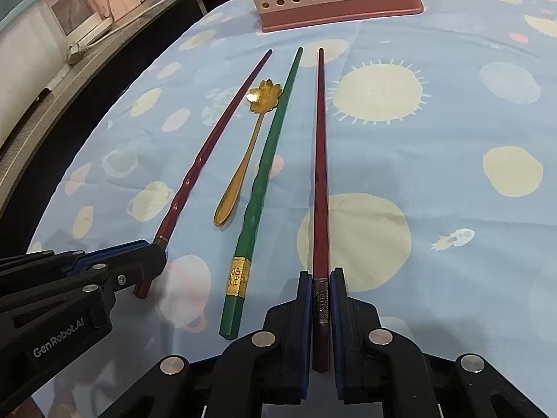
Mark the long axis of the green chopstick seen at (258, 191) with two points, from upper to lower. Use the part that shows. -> (301, 47) and (227, 339)
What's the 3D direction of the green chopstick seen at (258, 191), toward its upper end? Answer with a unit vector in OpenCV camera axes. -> [0.17, -0.85, 0.50]
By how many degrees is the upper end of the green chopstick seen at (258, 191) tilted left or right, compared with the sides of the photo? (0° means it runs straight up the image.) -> 14 degrees right
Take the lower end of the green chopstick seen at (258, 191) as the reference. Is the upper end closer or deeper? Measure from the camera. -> Deeper
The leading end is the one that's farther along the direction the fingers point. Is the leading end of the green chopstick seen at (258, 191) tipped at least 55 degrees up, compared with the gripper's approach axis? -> Nope
